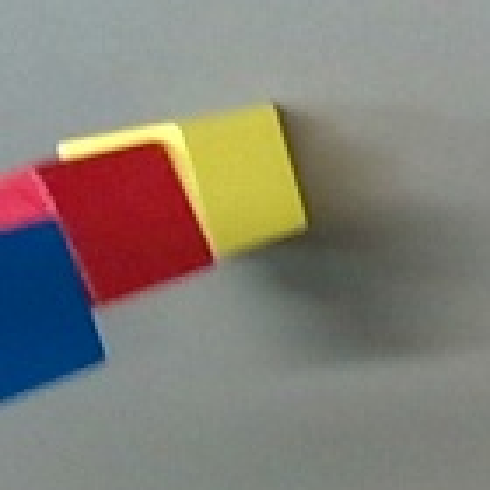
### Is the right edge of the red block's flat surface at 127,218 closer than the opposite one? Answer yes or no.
No.

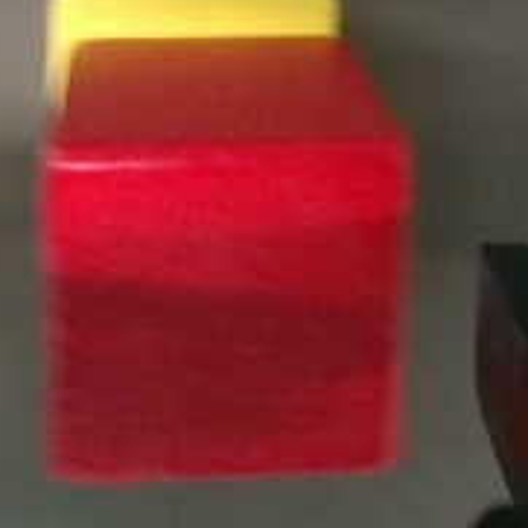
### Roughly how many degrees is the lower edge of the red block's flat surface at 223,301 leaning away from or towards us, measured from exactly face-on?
Away by 30°.

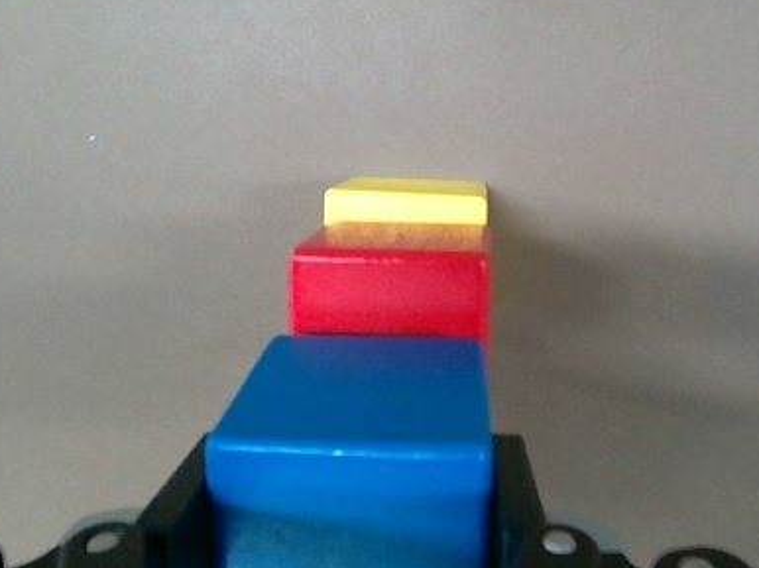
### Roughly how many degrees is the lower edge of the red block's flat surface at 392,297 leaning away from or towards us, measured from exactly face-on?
Away by 13°.

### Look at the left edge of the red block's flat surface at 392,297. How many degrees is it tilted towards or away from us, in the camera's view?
Away by 8°.

